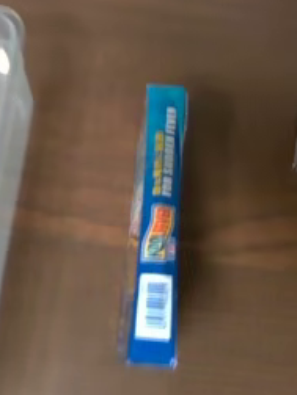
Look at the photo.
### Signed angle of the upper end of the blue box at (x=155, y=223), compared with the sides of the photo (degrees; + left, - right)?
-3

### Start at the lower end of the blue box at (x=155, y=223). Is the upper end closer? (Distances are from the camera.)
no

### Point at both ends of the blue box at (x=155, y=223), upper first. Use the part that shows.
(x=163, y=86) and (x=147, y=366)

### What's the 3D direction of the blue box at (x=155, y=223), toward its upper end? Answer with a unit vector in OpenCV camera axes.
[0.06, -0.95, 0.30]

